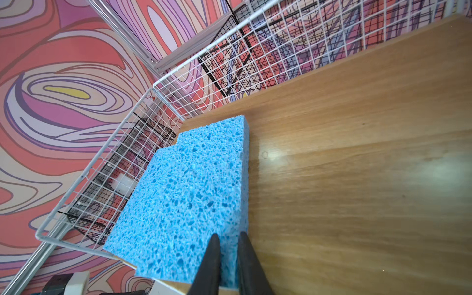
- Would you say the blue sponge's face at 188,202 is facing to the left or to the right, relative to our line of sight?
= left
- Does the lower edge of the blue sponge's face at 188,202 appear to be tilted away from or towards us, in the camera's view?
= towards
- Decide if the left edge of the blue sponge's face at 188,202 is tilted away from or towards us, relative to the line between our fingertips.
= away
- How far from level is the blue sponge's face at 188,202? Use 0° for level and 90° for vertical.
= 2 deg
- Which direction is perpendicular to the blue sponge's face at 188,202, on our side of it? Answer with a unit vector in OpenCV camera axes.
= [-0.48, -0.58, -0.66]
